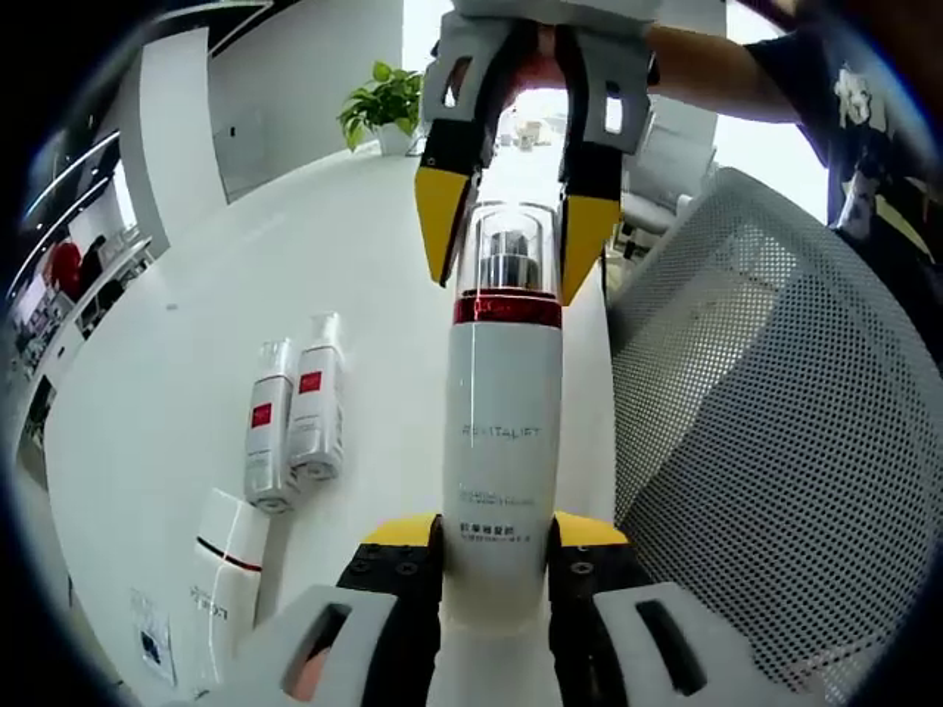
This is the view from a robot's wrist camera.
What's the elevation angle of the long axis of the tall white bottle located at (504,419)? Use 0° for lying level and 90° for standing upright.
34 degrees
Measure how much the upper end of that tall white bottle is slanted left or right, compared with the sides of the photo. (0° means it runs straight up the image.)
right by 3 degrees
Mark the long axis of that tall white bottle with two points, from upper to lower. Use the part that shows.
(510,204) and (491,631)
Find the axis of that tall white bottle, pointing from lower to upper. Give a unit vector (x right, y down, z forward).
(0.05, -0.98, 0.18)
